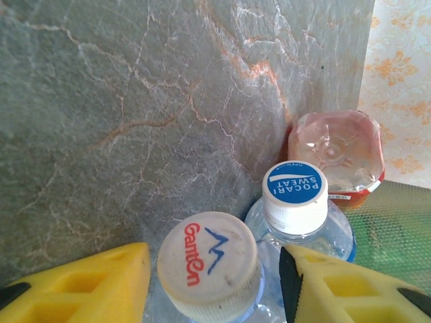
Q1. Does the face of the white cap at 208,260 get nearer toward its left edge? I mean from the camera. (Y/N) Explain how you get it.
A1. Normal (right, down, forward): [-0.17, -0.71, -0.68]
Result: N

